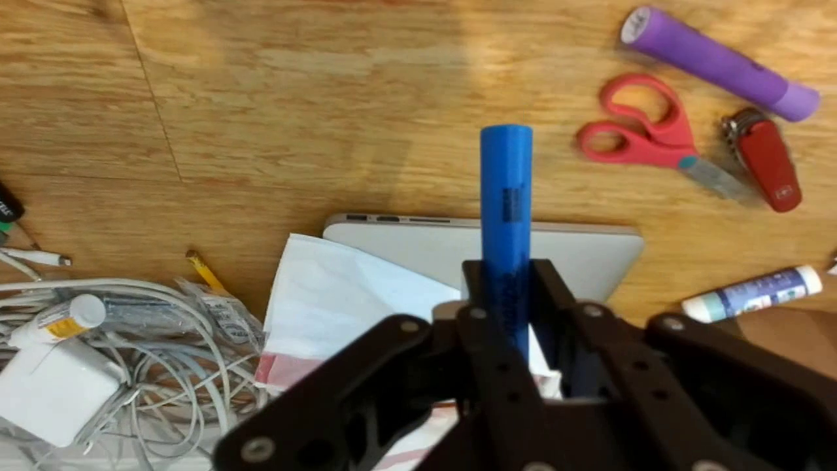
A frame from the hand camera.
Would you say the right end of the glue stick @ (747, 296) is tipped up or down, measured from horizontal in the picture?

up

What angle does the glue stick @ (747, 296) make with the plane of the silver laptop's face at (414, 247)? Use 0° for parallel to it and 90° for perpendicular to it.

5 degrees

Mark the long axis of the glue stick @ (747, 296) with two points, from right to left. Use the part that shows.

(820, 277) and (683, 313)

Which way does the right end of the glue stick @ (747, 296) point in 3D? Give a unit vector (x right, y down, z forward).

[0.88, -0.33, -0.33]

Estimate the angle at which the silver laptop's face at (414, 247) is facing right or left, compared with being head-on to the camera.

6 degrees right

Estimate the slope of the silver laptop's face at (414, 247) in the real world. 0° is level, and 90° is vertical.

6 degrees

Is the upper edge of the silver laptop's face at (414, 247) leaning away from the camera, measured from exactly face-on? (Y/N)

N

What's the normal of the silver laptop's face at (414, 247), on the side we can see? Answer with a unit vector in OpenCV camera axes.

[0.09, 0.67, -0.74]

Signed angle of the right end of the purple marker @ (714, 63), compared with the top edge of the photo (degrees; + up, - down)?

-27

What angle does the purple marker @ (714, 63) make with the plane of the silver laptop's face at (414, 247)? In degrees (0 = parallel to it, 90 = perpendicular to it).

1 degree

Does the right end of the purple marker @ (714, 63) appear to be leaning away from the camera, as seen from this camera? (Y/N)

Y

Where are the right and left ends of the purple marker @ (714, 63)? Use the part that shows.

(813, 113) and (626, 19)

